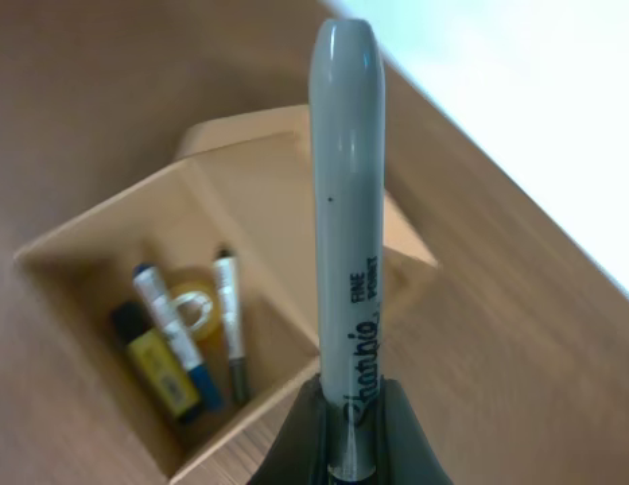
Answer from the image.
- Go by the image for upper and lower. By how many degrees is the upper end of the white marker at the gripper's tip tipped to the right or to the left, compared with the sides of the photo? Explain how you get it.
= Ends: upper (350,20); lower (349,482)
Result: 0 degrees
